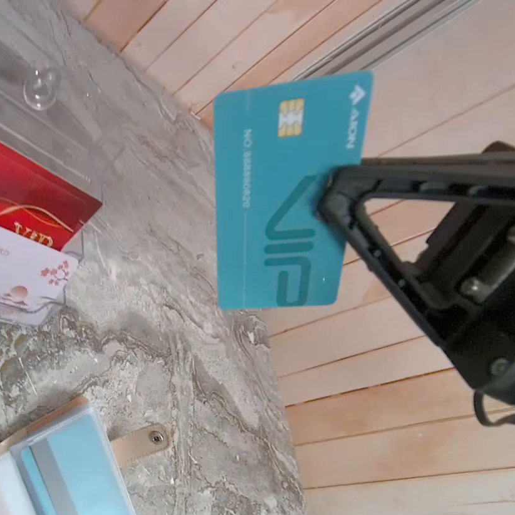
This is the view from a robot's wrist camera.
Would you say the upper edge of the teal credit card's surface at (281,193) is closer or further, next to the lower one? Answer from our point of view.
Closer.
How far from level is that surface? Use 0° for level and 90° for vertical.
75 degrees.
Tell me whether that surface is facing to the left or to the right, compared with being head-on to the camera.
Right.
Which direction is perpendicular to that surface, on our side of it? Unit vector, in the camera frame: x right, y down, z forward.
(0.13, 0.39, -0.91)
